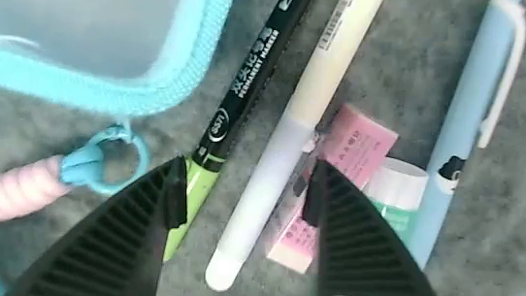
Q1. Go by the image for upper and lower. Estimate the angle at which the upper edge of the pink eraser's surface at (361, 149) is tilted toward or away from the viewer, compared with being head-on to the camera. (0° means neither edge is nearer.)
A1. toward the viewer by 17°

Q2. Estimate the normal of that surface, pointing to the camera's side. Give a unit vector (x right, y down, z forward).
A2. [0.05, 0.29, -0.96]

